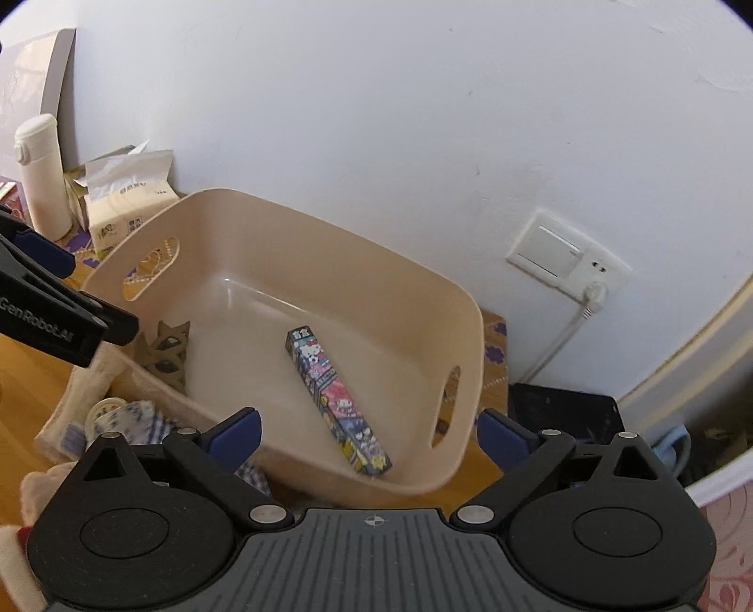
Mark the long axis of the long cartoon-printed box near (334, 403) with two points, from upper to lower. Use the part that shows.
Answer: (292, 329) and (380, 475)
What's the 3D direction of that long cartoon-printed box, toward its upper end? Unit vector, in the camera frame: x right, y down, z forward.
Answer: x=-0.53, y=-0.71, z=0.46
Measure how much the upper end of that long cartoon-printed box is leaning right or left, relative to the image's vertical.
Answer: left by 31°
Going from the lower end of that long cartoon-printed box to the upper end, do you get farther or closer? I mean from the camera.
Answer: farther
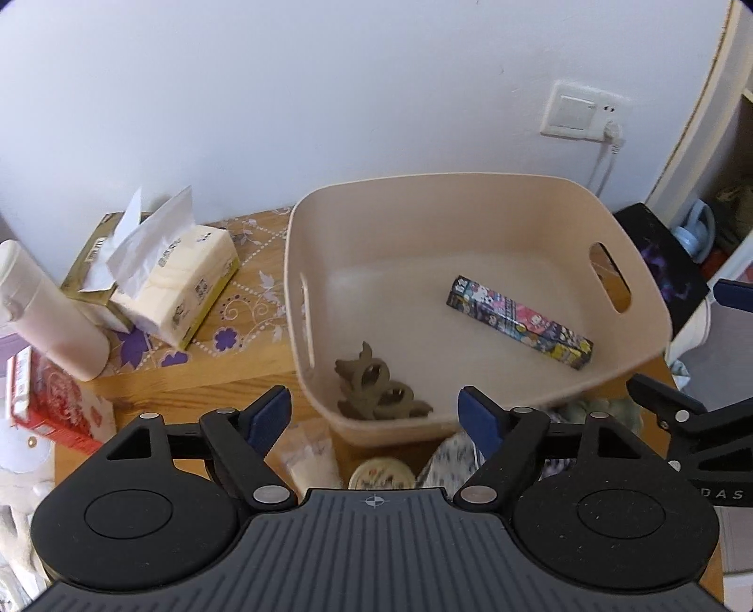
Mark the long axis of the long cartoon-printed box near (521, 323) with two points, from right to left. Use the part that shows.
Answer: (590, 359) and (450, 288)
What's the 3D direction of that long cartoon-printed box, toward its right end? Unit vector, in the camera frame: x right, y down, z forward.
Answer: x=0.86, y=0.44, z=-0.26
